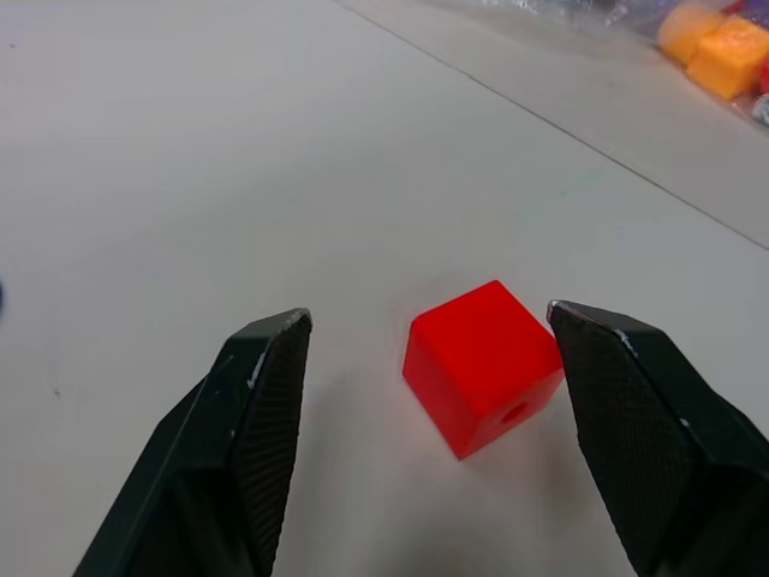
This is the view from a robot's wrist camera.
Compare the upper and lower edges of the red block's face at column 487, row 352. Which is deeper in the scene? Upper.
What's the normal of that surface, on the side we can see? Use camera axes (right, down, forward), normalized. x=0.01, y=-0.64, z=-0.77
